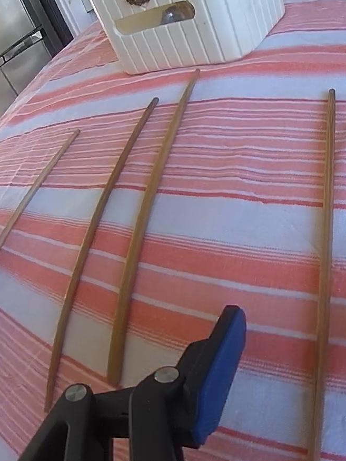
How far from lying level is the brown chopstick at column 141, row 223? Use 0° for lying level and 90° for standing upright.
0 degrees

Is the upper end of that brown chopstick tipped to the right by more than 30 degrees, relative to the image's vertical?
No

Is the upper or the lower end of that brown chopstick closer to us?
The lower end

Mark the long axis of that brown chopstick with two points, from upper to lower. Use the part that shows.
column 198, row 69 and column 112, row 385

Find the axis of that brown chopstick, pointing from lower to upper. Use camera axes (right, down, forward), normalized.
(0.20, -0.87, 0.45)

